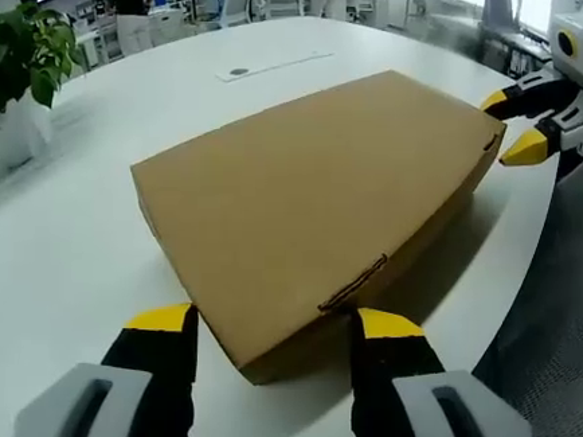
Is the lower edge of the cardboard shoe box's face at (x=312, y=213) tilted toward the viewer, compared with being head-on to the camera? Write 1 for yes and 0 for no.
1

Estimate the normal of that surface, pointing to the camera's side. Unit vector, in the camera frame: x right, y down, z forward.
x=-0.01, y=-0.65, z=-0.76

